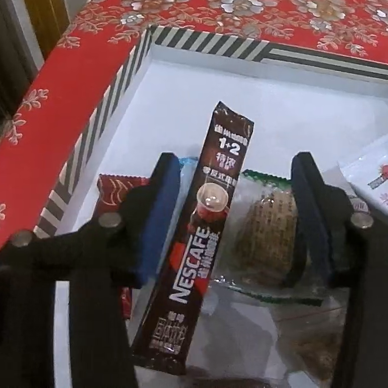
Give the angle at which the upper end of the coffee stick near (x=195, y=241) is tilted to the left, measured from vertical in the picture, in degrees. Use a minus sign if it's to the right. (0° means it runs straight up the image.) -17
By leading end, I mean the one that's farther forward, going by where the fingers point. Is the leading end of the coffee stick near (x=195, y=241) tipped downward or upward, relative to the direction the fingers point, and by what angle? 33° up.
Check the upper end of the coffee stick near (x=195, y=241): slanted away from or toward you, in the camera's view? Away.
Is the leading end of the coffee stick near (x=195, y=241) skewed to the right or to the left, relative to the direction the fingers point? Right.
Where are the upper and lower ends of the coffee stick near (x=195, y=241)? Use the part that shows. (x=236, y=107) and (x=154, y=370)
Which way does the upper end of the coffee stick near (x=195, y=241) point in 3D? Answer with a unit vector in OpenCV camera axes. (0.30, -0.90, 0.31)
